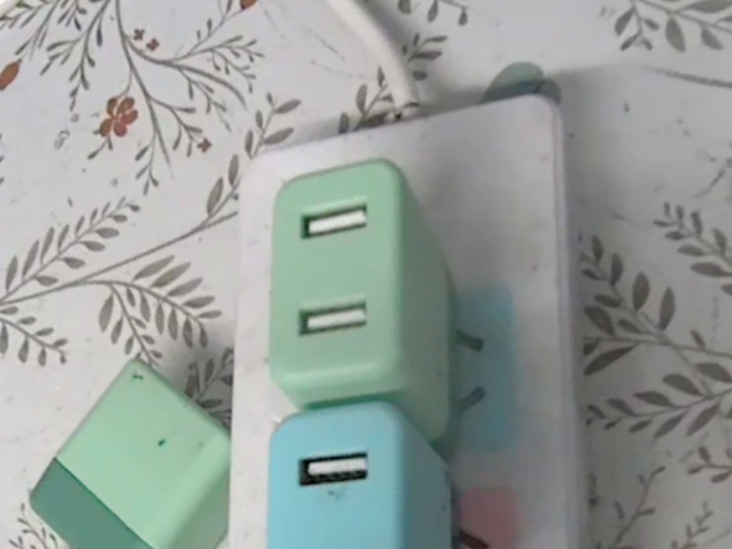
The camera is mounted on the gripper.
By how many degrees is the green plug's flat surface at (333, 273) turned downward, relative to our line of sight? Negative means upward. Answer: -29
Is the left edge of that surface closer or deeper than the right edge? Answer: deeper
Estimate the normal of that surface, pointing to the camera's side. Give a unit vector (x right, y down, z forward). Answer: (-0.30, -0.46, -0.84)
